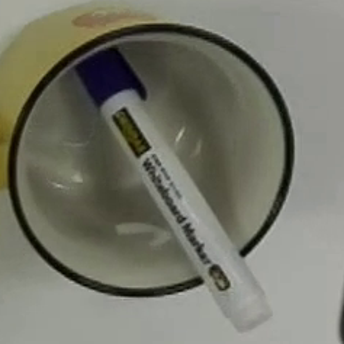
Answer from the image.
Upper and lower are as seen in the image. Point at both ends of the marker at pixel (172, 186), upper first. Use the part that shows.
(92, 55) and (256, 325)
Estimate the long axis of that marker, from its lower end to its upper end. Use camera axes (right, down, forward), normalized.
(-0.47, -0.81, 0.35)
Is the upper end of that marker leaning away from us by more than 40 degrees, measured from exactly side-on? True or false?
False
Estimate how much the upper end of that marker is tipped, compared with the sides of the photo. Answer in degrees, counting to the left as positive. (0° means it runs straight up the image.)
31
